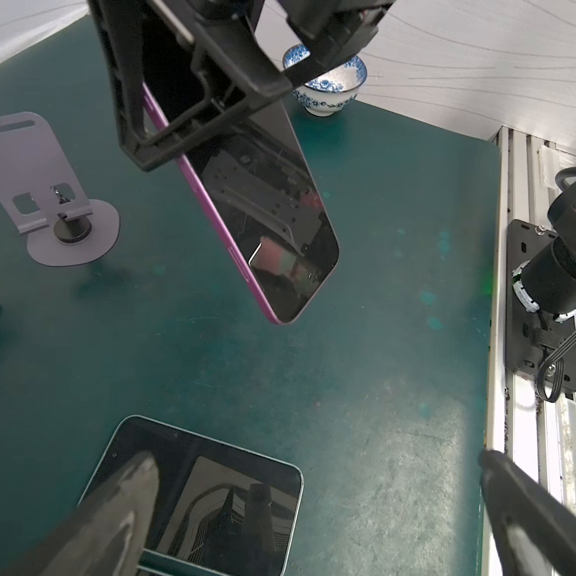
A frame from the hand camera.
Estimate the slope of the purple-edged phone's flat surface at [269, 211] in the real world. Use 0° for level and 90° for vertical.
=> 52 degrees
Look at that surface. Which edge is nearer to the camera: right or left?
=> left
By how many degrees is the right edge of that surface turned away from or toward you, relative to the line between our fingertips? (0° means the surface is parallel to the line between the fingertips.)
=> away by 51 degrees
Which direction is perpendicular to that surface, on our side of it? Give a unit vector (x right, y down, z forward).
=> [0.72, 0.02, -0.69]
